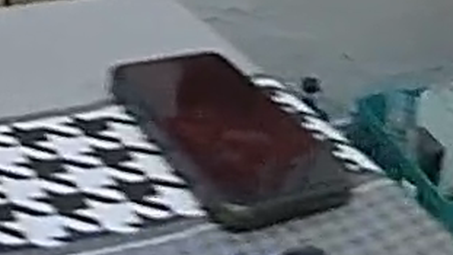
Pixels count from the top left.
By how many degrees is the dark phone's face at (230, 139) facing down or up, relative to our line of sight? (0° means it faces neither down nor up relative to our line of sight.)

up by 60°

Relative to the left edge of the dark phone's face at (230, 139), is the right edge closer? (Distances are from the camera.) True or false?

false

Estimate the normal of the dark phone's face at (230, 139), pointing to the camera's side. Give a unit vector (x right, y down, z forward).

x=0.08, y=-0.87, z=-0.49

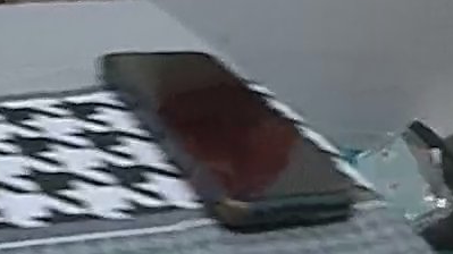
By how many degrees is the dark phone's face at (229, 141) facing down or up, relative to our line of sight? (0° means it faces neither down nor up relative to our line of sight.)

up by 63°

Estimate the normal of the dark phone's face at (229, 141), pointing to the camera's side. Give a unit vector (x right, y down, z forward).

x=0.16, y=-0.89, z=-0.43

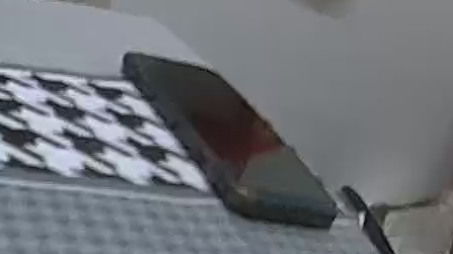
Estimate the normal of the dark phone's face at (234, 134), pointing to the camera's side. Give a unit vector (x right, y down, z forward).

x=0.35, y=-0.87, z=-0.36

